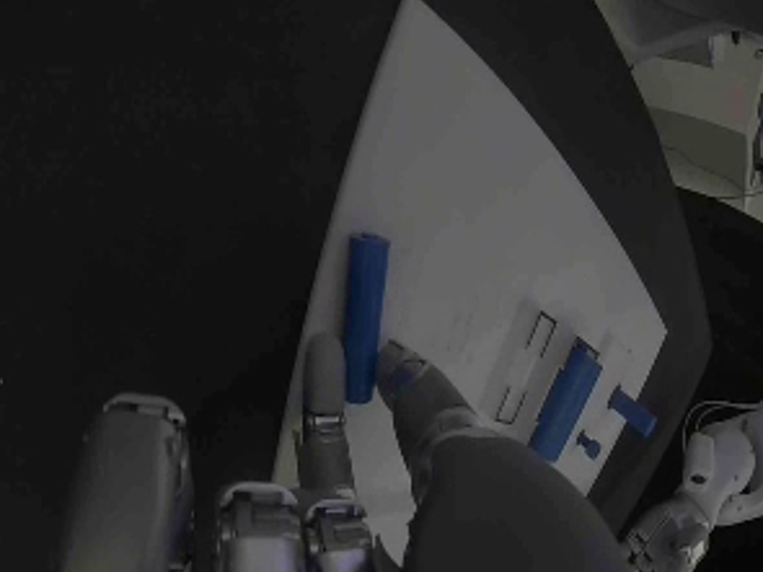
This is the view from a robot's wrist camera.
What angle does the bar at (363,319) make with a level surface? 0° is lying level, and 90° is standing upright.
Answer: 6°
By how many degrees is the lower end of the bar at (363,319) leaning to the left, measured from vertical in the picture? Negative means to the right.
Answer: 4
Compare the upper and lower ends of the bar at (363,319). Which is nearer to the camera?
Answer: the upper end
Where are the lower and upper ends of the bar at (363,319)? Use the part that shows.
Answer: (358,403) and (368,233)
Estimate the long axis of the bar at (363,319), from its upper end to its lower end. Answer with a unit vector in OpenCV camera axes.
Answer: (-0.09, 0.99, 0.13)
